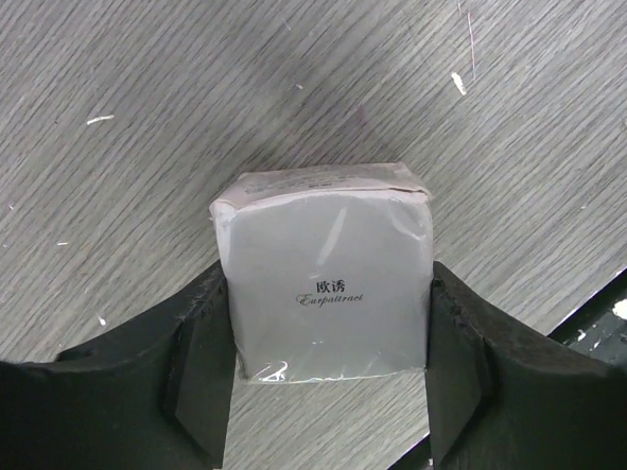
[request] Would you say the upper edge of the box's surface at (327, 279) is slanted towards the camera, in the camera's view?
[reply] yes
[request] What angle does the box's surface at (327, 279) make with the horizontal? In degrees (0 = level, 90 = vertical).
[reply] 2 degrees
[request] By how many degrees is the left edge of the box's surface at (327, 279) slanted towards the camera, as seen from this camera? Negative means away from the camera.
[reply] -2
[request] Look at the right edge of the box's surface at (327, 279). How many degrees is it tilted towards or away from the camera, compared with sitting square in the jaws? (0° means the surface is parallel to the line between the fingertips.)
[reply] towards the camera by 1 degree
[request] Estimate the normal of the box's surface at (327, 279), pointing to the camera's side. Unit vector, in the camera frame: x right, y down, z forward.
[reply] [-0.05, 0.25, -0.97]
